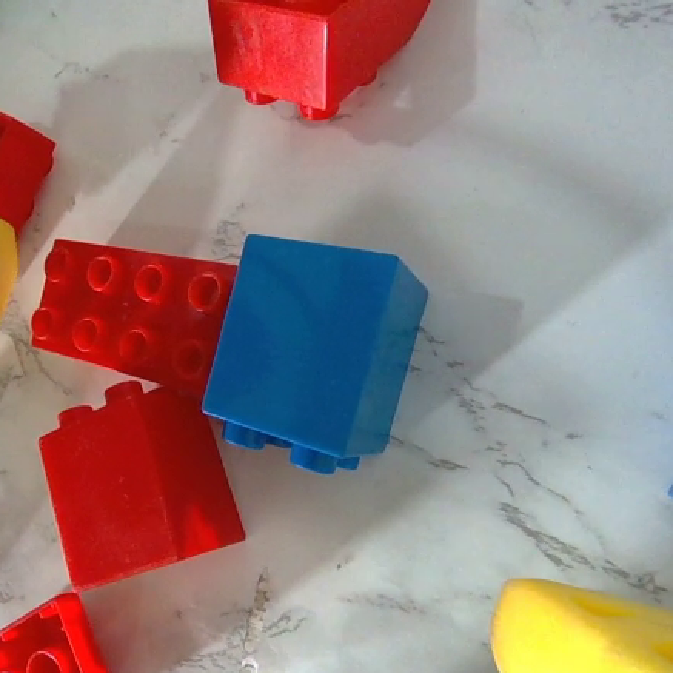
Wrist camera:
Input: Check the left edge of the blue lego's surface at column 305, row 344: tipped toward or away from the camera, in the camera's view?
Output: Away from the camera
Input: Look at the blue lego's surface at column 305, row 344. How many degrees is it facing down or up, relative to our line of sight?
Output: 8 deg up
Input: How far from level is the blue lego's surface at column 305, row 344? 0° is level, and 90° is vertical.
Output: 0 deg
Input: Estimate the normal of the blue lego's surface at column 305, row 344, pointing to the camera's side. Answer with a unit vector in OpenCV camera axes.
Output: x=-0.30, y=-0.14, z=-0.94
